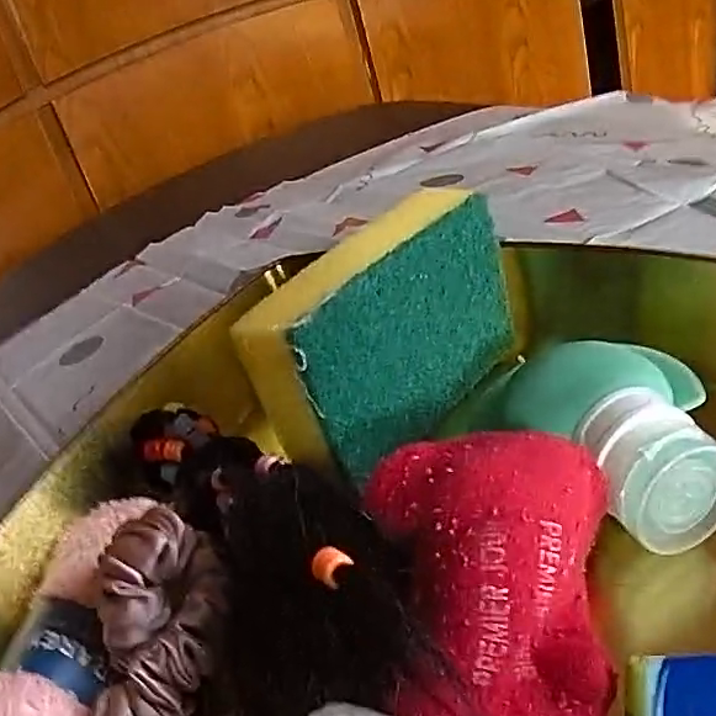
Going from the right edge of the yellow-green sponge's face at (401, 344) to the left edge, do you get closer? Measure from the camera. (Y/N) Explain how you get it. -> Normal (right, down, forward): (0.71, 0.11, -0.70)
Result: Y
